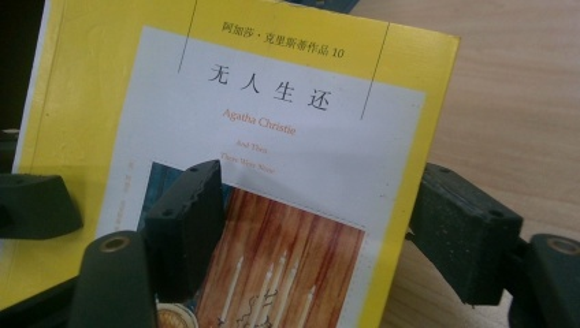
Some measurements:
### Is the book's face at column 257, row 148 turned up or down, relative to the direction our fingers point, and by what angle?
19° up

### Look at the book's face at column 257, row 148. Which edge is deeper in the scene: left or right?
left

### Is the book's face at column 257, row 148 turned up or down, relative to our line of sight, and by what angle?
4° up

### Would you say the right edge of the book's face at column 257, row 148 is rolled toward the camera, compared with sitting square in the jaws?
yep

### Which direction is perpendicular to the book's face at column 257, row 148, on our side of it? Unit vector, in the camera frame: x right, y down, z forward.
x=-0.17, y=-0.02, z=-0.98

